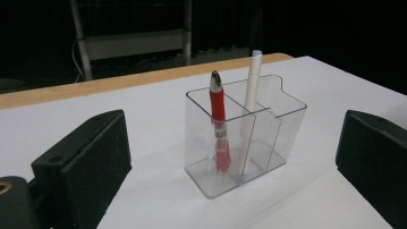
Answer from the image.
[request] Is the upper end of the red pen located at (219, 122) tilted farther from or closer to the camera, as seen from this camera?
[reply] Closer to the camera.
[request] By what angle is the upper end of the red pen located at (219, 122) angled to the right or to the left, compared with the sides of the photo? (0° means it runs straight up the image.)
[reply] To the left by 6 degrees.
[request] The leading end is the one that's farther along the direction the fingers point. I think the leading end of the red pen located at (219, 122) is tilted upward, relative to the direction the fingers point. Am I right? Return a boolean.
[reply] False
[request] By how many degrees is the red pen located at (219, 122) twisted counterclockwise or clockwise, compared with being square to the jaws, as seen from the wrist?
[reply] Counterclockwise by 6 degrees.
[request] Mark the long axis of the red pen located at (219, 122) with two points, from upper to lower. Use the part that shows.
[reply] (214, 71) and (224, 171)
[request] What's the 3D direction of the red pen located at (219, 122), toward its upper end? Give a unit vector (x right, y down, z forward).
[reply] [-0.12, -0.83, -0.55]
